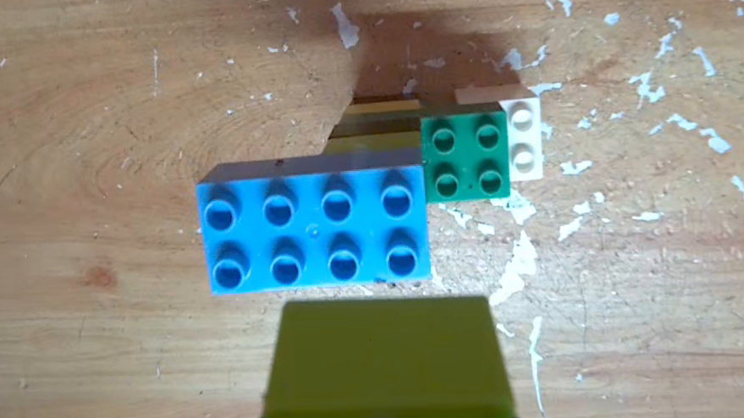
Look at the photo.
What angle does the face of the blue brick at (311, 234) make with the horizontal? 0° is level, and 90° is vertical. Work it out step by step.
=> Normal (right, down, forward): [-0.02, 0.32, -0.95]
Up: [-0.06, 0.34, -0.94]
Result: 2°
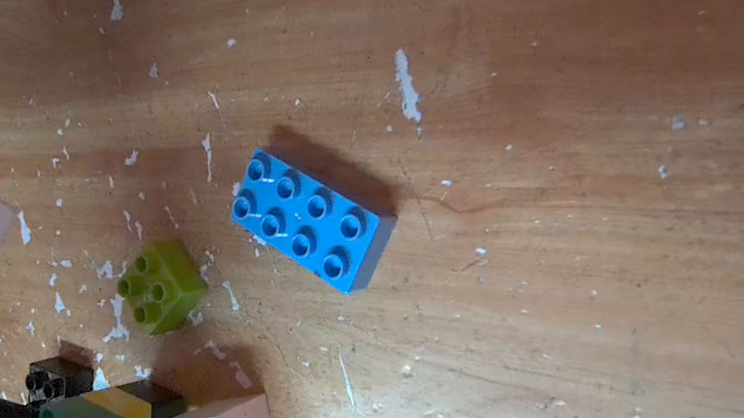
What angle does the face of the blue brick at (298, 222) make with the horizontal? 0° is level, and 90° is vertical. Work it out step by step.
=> Normal (right, down, forward): [-0.43, -0.06, -0.90]
Up: [-0.35, 0.02, -0.94]
Result: 7°
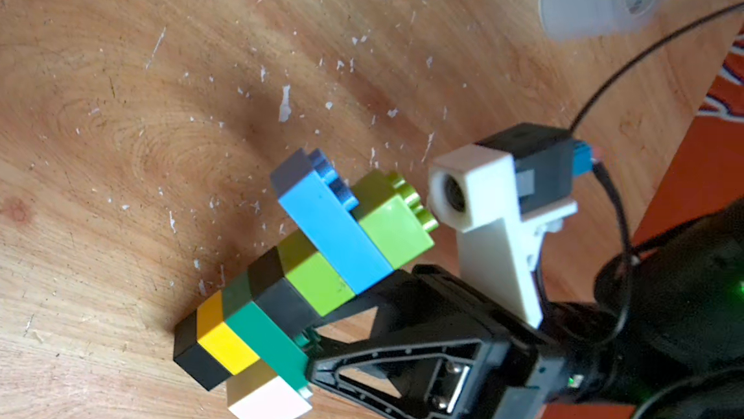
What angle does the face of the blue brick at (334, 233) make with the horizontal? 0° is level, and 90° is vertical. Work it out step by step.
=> Normal (right, down, forward): [0.11, 0.60, -0.80]
Up: [0.80, 0.16, -0.58]
Result: 50°
